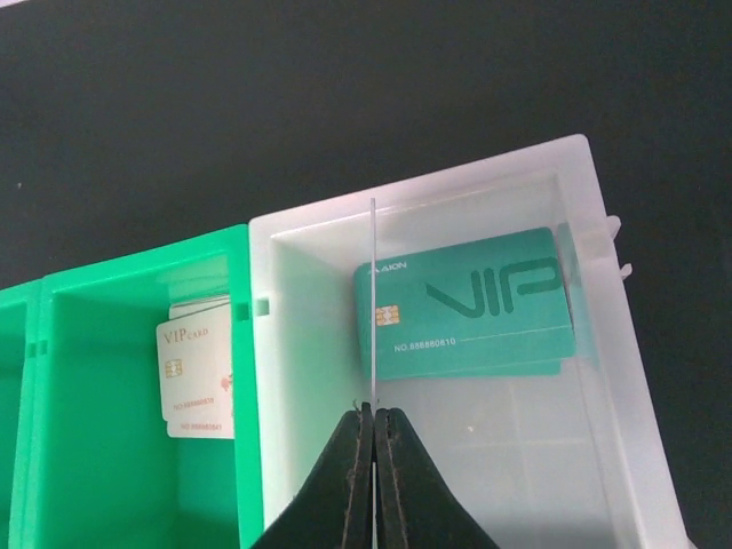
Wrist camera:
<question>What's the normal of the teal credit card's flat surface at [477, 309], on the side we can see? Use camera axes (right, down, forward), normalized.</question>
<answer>[-0.35, -0.11, -0.93]</answer>
